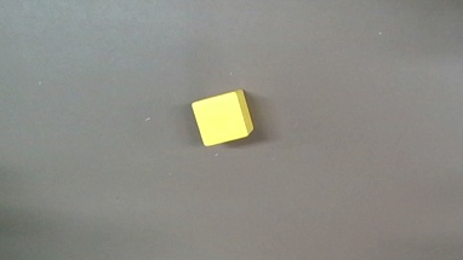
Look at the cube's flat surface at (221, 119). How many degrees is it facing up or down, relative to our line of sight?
4 degrees down.
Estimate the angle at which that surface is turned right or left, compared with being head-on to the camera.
14 degrees left.
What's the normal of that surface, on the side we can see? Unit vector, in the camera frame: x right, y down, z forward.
[-0.21, 0.09, -0.97]
